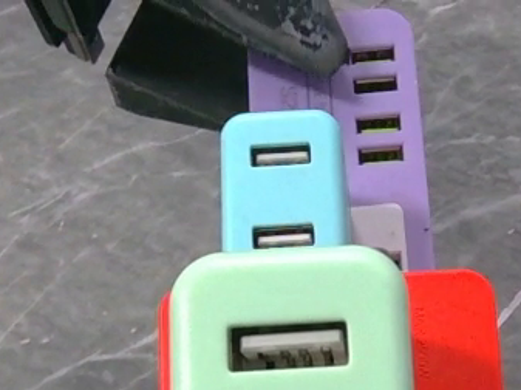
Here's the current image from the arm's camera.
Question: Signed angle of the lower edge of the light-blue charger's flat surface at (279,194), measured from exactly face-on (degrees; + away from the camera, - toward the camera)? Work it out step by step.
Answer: Normal (right, down, forward): x=-0.18, y=-0.46, z=-0.87
Result: -28

